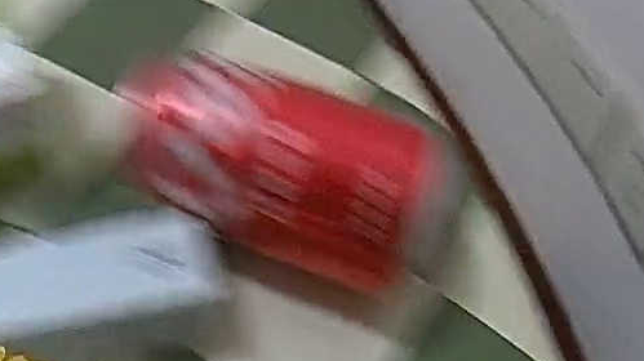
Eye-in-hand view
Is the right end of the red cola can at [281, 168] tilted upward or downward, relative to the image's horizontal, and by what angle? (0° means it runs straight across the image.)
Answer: Downward by 23°
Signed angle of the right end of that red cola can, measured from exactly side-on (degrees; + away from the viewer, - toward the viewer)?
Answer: -4
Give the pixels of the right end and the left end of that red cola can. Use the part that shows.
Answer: [443, 242] and [113, 102]
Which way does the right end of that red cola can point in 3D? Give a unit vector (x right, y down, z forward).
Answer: [0.93, 0.37, -0.02]
